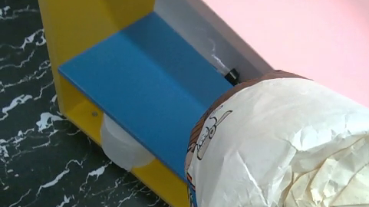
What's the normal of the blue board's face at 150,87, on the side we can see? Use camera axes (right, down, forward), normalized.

[0.26, -0.52, -0.82]

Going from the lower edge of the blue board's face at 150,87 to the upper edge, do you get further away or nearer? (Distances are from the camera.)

Further away.

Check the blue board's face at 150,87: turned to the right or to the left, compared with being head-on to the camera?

Right.

